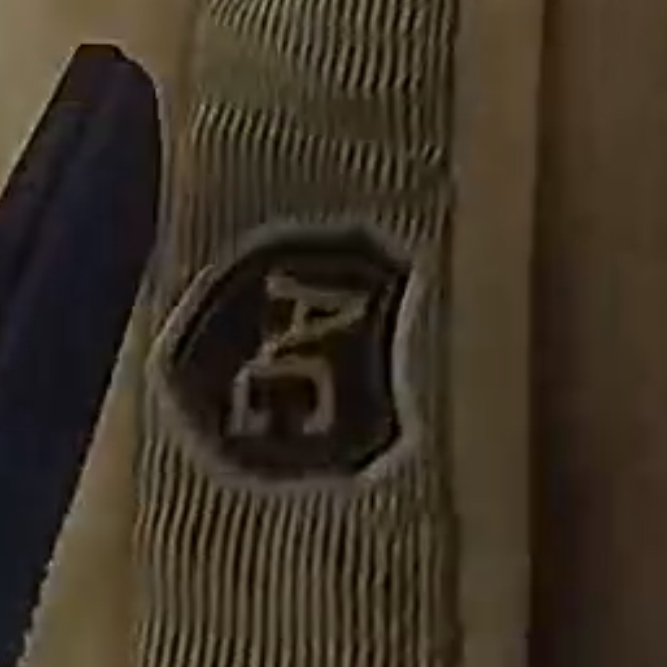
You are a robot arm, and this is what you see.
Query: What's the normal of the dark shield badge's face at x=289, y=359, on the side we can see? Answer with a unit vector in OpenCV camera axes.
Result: [-0.52, -0.20, -0.83]
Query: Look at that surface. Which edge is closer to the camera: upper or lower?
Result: Lower.
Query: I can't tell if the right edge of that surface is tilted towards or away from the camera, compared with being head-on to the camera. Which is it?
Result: Towards.
